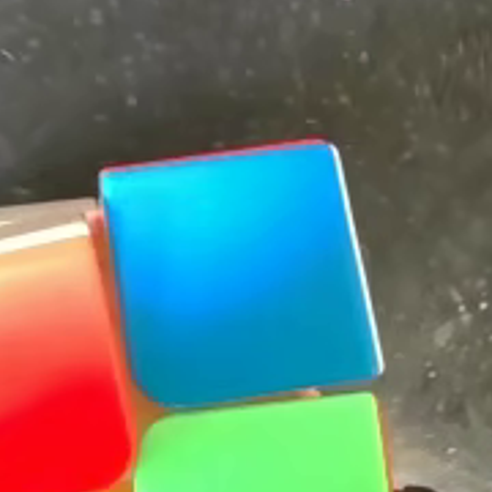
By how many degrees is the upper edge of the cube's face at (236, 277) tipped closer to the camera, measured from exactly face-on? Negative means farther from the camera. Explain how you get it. Normal (right, down, forward): x=0.14, y=-0.09, z=-0.99
Result: -3
